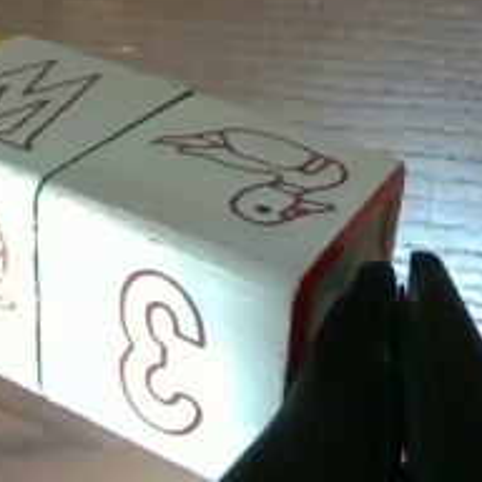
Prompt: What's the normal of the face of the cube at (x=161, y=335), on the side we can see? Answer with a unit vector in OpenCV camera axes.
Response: (-0.47, 0.46, -0.76)

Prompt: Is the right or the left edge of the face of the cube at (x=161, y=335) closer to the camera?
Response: The right edge.

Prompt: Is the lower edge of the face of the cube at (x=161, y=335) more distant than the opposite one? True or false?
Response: True.

